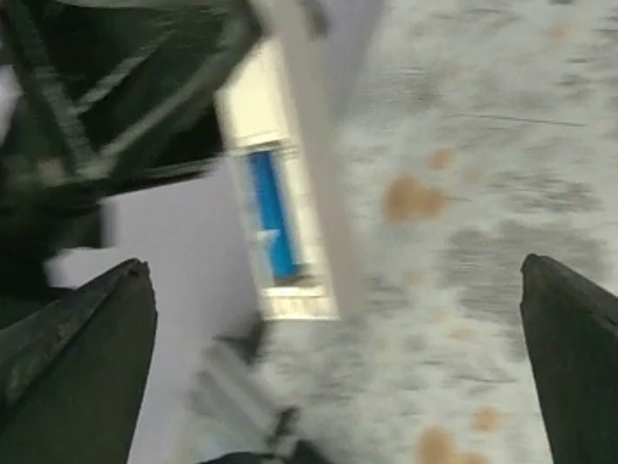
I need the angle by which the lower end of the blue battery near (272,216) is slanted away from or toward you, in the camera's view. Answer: 6° away from me
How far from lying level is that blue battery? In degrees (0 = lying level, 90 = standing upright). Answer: 26°
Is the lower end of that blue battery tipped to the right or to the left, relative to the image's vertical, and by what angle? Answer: 11° to the right
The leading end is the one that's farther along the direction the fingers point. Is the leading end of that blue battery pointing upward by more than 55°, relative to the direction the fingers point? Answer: nope
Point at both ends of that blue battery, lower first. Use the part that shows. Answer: (285,282) and (259,150)
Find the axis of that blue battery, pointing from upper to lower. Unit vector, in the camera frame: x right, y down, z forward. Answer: (0.18, 0.97, 0.14)
